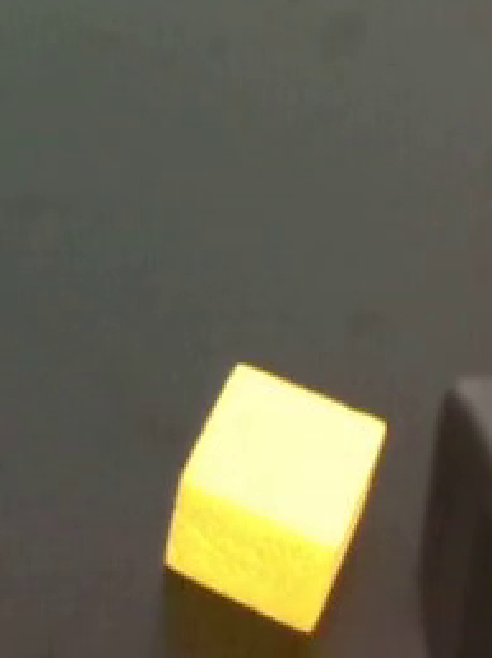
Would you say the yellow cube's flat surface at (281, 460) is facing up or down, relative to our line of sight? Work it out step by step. Normal (right, down, forward): (0.14, -0.62, -0.77)
Result: Up
